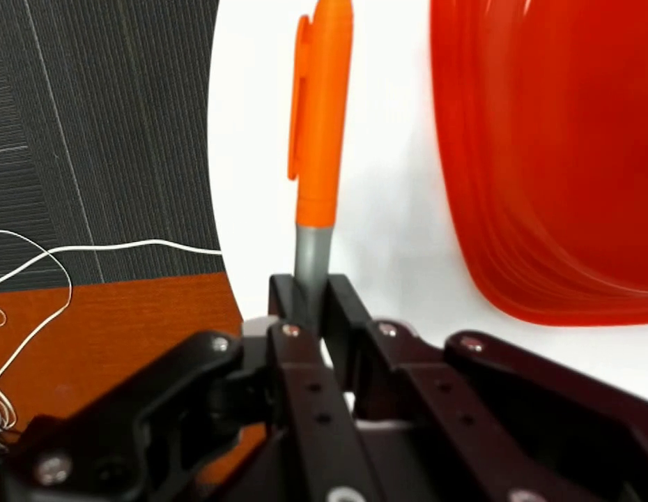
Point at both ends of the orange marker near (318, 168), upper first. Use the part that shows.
(327, 0) and (309, 320)

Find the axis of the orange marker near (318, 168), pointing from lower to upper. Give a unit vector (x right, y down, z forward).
[0.06, -0.95, -0.29]

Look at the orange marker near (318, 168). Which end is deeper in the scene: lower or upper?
Lower.

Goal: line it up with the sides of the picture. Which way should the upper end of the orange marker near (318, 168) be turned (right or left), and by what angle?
Turn it left by 3°.

